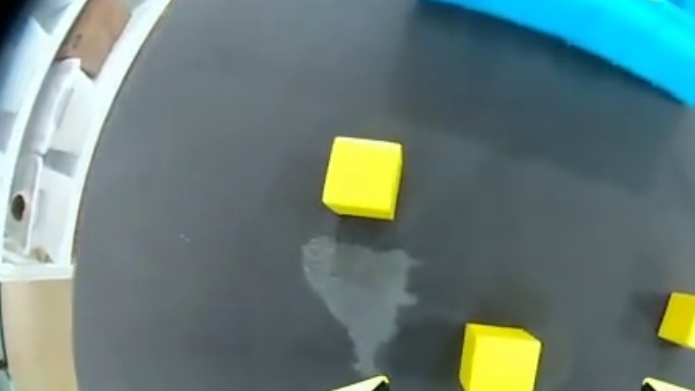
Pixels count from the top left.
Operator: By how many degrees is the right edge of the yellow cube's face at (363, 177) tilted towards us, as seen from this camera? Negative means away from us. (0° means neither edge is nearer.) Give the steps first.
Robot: Normal (right, down, forward): [-0.17, -0.20, -0.96]
Result: 7
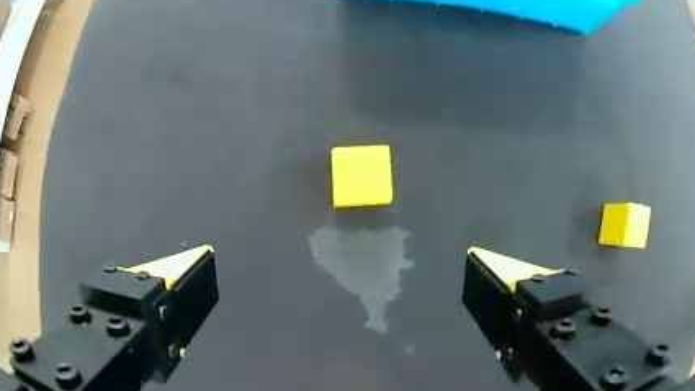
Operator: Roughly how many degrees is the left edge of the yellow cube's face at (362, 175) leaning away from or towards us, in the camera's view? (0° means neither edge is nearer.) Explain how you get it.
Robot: Normal (right, down, forward): [0.05, -0.03, -1.00]
Result: towards us by 5 degrees
